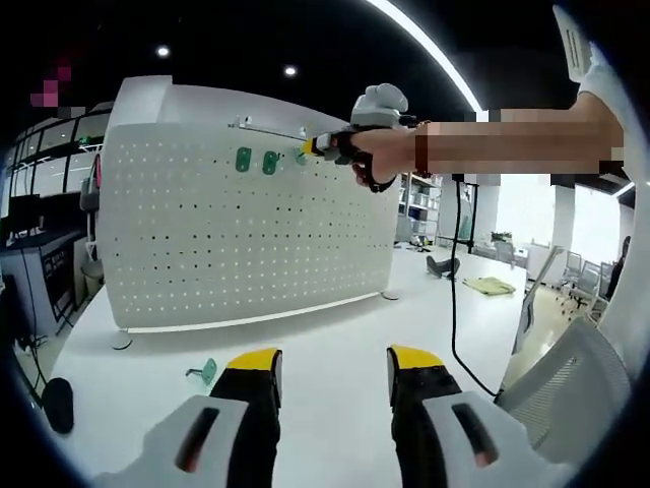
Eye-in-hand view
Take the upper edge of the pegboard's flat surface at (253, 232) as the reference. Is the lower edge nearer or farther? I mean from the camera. farther
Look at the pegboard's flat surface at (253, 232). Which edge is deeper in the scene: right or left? right
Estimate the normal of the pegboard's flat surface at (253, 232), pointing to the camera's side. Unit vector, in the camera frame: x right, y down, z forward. [0.57, 0.19, -0.80]
